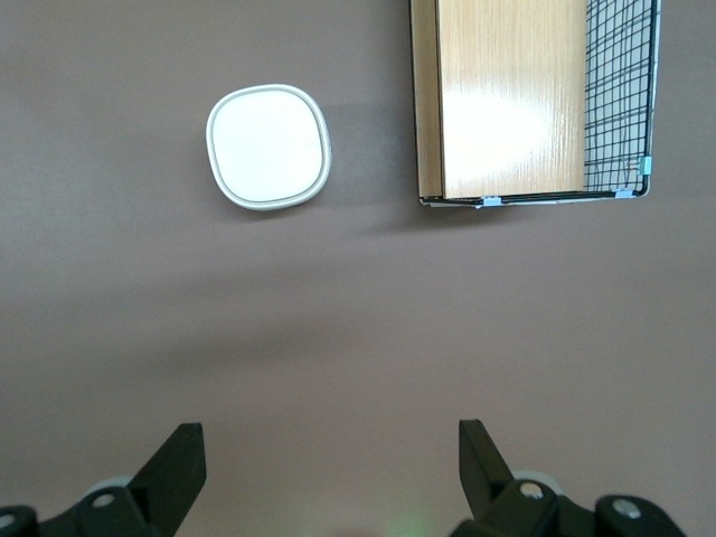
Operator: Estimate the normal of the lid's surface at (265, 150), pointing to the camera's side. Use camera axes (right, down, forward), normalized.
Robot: x=0.07, y=0.12, z=-0.99
